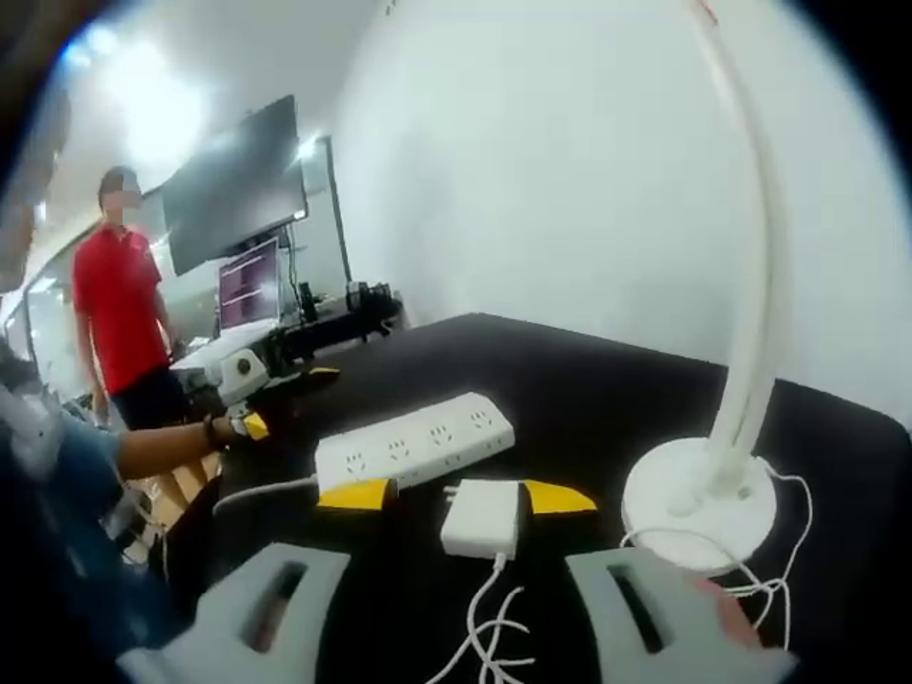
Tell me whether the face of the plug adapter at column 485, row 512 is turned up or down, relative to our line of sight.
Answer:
Up.
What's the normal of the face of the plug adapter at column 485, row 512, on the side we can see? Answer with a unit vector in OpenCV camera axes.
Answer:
(-0.15, -0.94, -0.31)
